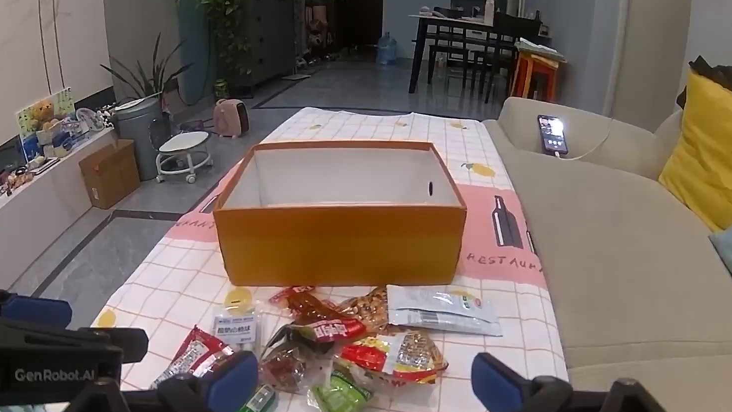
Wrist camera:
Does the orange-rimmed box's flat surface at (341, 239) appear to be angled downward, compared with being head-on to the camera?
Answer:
Yes.
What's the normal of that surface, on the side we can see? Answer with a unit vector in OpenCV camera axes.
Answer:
[0.03, 0.50, -0.87]
